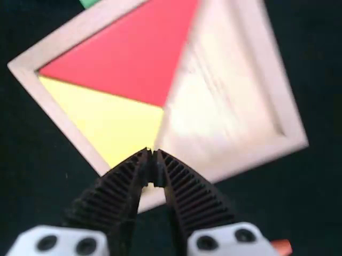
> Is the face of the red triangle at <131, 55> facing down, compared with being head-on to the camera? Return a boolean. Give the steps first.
Normal (right, down, forward): [0.02, 0.47, -0.88]
Result: True
